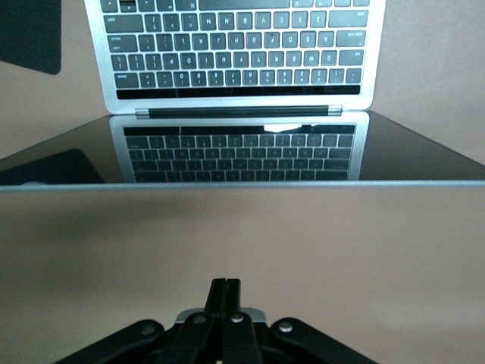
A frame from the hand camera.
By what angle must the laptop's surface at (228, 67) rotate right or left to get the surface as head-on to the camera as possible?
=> Turn it right by 3 deg.
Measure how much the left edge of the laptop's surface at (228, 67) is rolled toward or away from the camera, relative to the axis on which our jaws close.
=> Away by 1 deg.
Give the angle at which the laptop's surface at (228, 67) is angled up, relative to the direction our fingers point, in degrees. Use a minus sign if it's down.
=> -18
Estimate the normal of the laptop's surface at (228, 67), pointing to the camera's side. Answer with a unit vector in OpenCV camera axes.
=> [-0.01, 0.38, -0.92]
